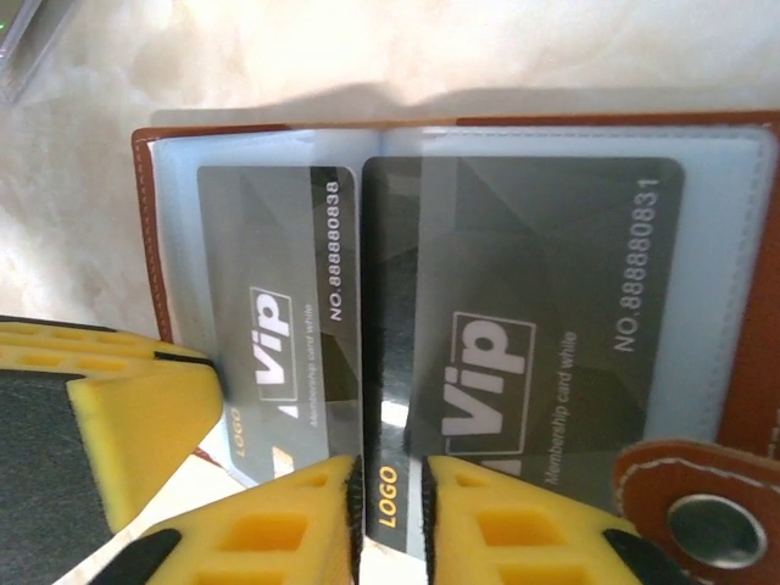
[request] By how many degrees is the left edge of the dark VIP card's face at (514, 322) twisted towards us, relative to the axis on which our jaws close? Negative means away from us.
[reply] -28
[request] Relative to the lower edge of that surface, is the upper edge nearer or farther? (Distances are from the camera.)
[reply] Nearer
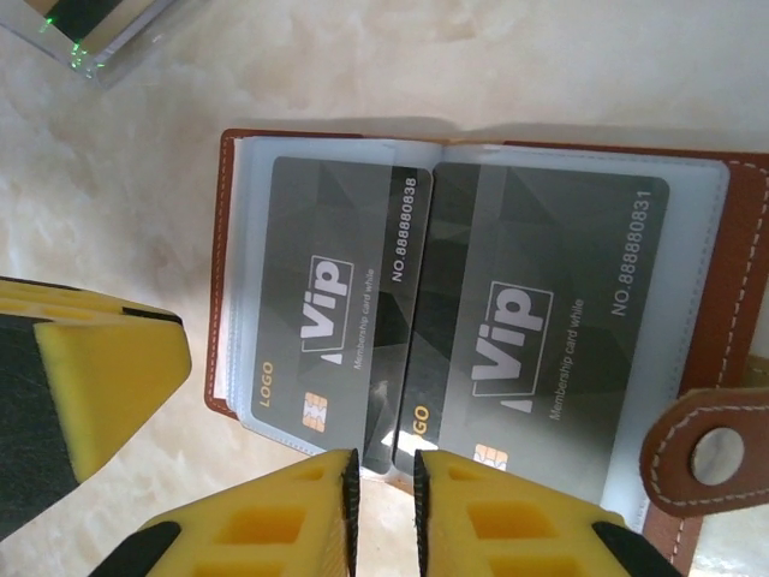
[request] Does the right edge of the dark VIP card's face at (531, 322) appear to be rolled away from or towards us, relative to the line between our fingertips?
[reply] Towards us
